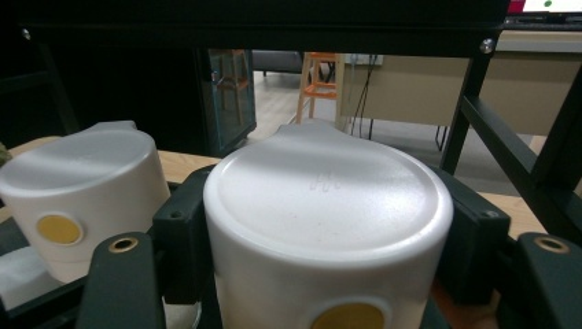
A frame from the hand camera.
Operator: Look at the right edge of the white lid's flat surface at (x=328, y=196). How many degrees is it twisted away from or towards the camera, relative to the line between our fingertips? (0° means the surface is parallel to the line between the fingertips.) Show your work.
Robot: Normal (right, down, forward): x=-0.02, y=-0.86, z=-0.50
Line between the fingertips: x=1.00, y=0.01, z=0.01
Result: towards the camera by 2°
